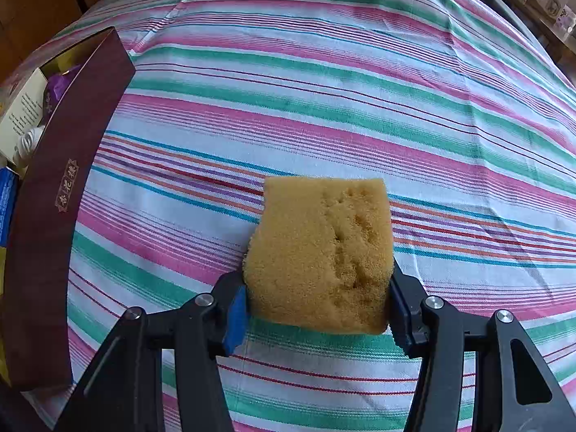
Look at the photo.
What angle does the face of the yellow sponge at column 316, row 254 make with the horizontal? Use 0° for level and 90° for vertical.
2°
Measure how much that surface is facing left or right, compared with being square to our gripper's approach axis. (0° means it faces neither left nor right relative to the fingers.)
right by 4°
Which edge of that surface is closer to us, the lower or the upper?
the lower edge
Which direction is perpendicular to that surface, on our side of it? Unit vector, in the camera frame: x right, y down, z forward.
x=-0.05, y=-0.33, z=-0.94
